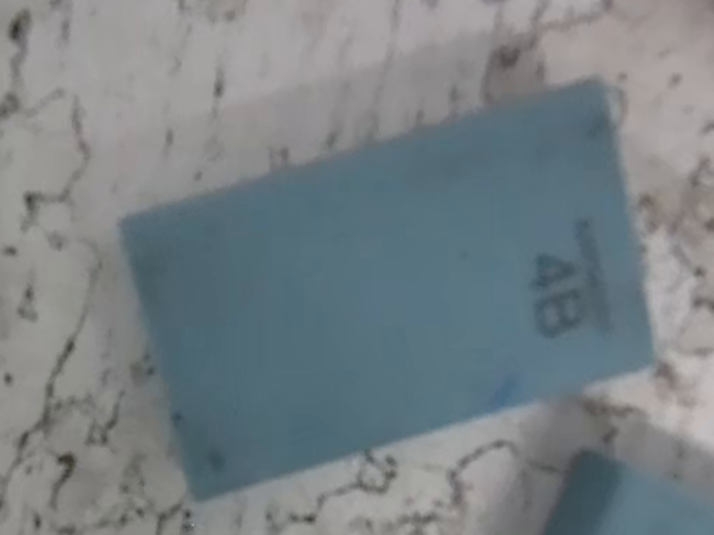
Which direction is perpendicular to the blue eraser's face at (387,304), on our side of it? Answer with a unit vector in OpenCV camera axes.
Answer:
x=0.20, y=0.04, z=-0.98
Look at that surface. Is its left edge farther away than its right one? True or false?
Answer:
false
